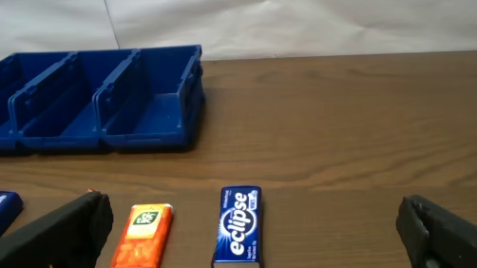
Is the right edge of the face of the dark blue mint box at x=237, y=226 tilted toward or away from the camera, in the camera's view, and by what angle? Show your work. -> Normal (right, down, forward): (-0.06, -0.78, -0.62)
Result: 5° toward the camera.
